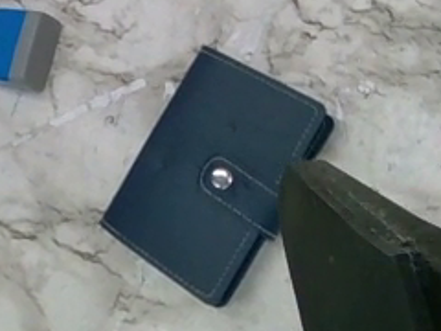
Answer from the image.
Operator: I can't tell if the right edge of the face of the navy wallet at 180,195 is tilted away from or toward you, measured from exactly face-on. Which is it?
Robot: Toward me.
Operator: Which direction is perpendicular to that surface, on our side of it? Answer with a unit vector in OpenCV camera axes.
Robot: [-0.40, -0.18, -0.90]
